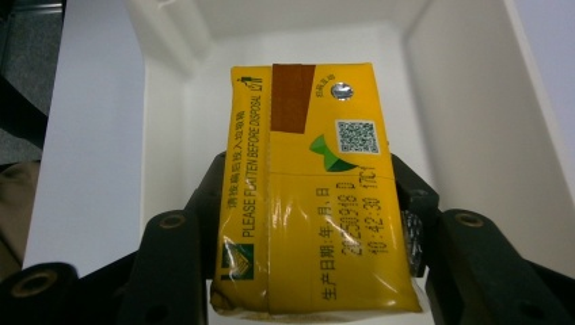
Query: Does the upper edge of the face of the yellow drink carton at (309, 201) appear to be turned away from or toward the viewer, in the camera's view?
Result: away
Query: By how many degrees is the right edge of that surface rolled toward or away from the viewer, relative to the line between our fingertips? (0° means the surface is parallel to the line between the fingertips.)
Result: toward by 2 degrees
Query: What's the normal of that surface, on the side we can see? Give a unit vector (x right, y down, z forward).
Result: [-0.02, -0.39, -0.92]
